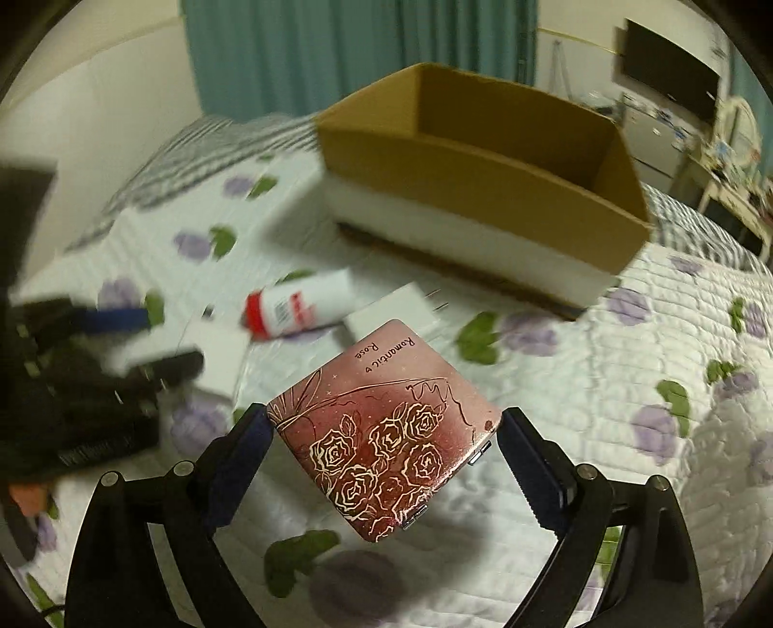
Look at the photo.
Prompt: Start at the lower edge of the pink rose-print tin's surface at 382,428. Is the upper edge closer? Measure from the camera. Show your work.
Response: Normal (right, down, forward): x=-0.02, y=-0.62, z=-0.79
Result: no

